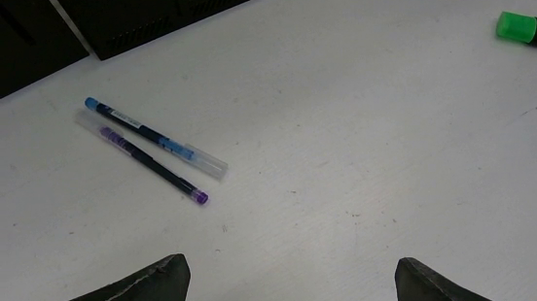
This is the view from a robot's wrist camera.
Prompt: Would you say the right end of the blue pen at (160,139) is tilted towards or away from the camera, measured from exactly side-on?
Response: Towards the camera.

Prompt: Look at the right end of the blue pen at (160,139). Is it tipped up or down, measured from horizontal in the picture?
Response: Down.

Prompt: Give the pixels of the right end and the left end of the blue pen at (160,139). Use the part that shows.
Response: (225,173) and (85,100)

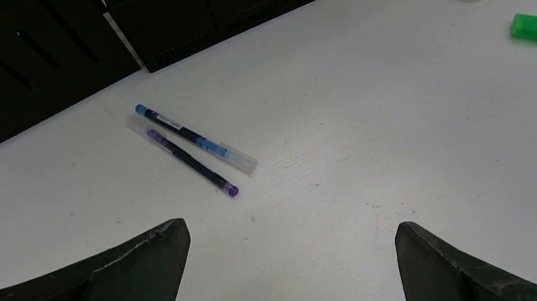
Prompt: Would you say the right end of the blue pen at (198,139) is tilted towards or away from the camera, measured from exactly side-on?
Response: Towards the camera.

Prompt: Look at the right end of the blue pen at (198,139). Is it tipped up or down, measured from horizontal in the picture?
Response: Down.

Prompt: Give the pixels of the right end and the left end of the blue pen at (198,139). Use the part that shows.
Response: (255,168) and (135,107)

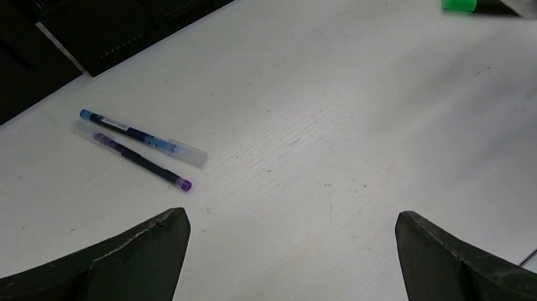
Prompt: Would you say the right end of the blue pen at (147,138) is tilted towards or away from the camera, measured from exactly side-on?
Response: Towards the camera.

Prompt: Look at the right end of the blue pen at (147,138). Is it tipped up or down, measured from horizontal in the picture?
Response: Down.

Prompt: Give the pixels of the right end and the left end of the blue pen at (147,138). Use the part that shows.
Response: (206,161) and (80,113)

